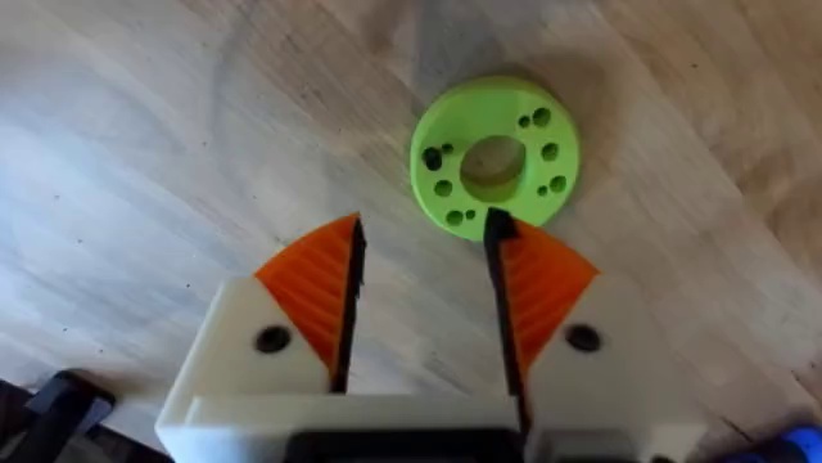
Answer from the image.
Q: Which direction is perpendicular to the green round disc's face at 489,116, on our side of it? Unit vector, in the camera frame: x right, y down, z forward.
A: x=0.01, y=0.48, z=-0.88
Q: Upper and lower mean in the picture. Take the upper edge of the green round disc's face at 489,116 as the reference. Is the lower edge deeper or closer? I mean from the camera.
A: Deeper
